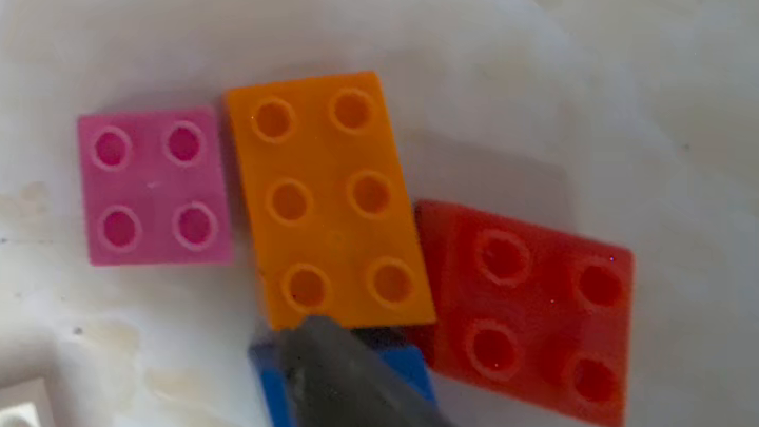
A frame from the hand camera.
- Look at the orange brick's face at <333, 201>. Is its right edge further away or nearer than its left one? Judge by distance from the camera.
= Further away.
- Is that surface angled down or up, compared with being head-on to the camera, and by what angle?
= Up by 2°.
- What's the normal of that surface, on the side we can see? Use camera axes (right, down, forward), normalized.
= (0.22, -0.03, -0.97)
